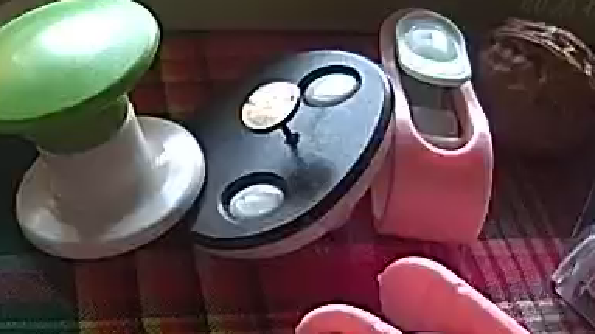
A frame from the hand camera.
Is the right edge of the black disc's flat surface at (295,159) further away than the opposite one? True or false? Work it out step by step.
Normal (right, down, forward): (-0.35, -0.69, -0.64)
Result: False
